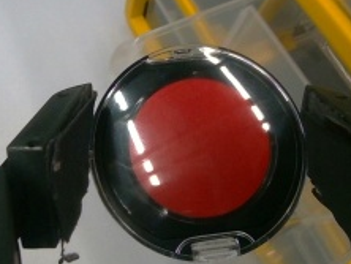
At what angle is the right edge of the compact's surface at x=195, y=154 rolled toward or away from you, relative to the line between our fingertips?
1 deg toward

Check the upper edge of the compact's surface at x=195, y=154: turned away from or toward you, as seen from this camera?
Away

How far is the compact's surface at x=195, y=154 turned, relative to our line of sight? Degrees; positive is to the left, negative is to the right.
-4

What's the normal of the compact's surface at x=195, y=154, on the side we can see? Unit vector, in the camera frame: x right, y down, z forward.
(0.02, -0.26, -0.97)

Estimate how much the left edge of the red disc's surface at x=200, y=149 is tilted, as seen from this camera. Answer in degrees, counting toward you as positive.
6

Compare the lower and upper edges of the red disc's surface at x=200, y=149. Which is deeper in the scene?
Upper

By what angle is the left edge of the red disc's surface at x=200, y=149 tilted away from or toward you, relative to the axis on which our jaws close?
0 deg

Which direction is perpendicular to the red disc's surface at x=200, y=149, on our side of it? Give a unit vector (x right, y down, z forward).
(0.04, -0.25, -0.97)

